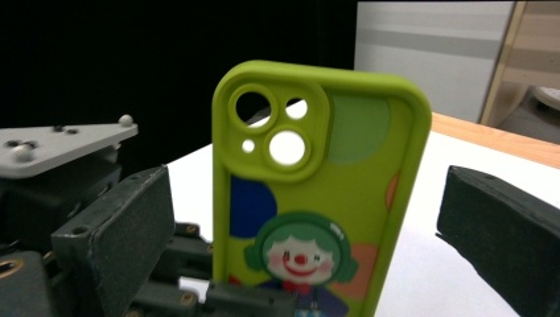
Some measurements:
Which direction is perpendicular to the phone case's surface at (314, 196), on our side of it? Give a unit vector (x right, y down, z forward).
x=-0.08, y=0.37, z=-0.93
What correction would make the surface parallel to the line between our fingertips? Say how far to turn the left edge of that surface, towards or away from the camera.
Turn it 5 deg towards the camera
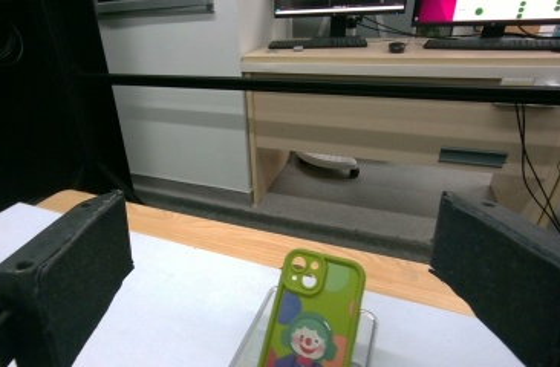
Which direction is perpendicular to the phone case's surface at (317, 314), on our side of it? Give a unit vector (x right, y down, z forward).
x=-0.23, y=-0.40, z=-0.88
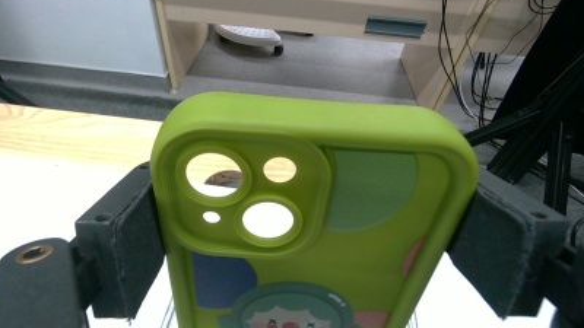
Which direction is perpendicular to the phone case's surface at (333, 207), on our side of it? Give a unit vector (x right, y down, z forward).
x=0.04, y=0.50, z=-0.87
